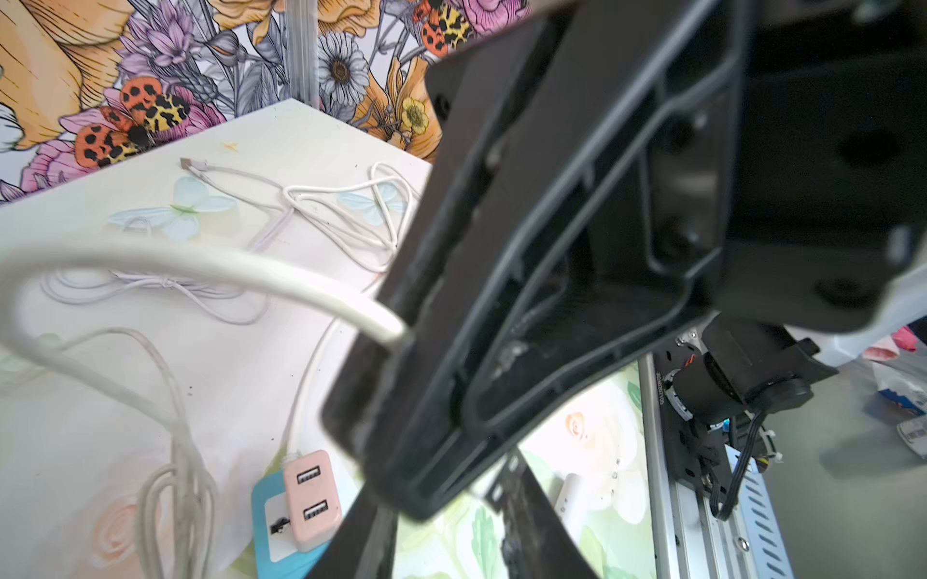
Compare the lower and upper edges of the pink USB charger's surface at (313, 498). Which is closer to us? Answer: The lower edge
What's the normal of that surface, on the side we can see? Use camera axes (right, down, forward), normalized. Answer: (0.25, -0.62, -0.75)
